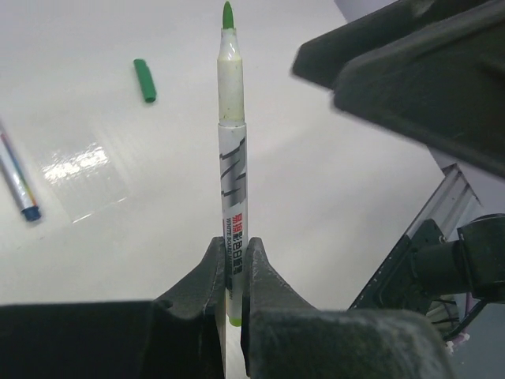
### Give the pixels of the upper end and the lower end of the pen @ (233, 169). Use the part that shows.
(228, 1) and (238, 325)

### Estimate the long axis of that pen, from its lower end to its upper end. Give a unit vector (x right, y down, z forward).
x=0.00, y=-0.91, z=-0.42

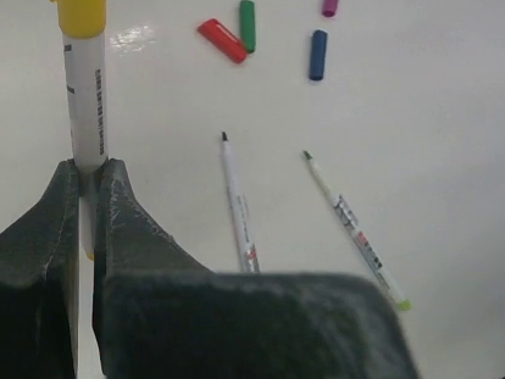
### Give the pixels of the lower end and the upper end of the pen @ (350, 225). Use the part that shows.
(406, 310) and (303, 152)

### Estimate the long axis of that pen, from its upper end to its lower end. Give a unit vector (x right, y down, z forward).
x=0.51, y=0.83, z=0.21

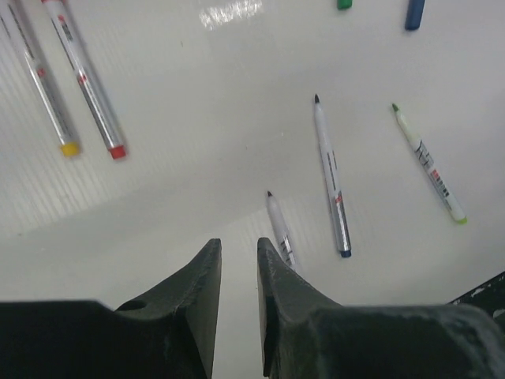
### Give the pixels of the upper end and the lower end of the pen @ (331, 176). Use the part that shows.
(315, 95) and (346, 257)

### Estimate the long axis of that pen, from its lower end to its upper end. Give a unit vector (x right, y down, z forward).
x=-0.23, y=-0.96, z=-0.14

